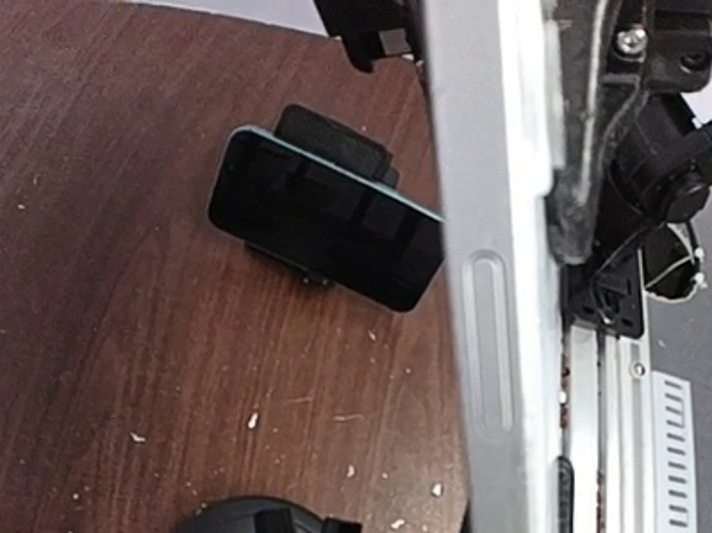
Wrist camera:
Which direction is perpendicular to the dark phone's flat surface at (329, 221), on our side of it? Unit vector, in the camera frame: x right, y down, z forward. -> [-0.26, 0.50, -0.83]
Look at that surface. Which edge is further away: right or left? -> The left edge.
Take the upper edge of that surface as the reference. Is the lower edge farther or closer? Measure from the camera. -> Farther.
